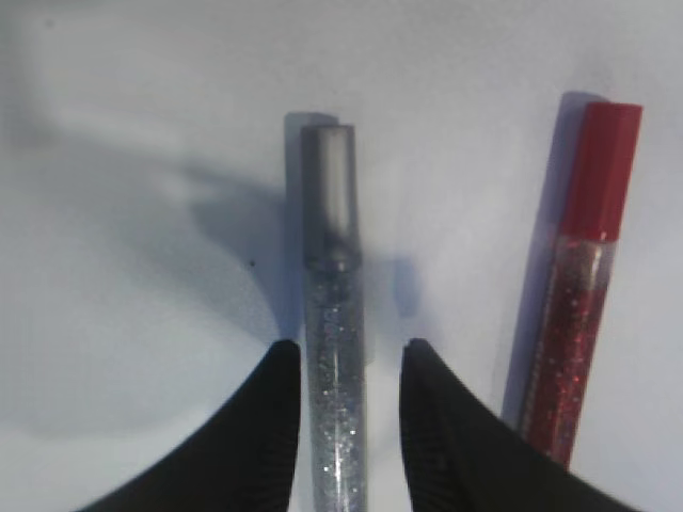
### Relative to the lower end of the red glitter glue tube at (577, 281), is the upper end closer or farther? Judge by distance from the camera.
closer

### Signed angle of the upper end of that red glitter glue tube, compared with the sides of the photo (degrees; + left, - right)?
-11

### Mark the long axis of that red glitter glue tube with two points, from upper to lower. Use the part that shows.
(613, 103) and (542, 459)

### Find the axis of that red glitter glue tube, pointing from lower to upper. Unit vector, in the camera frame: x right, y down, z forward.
[0.08, -0.96, -0.28]

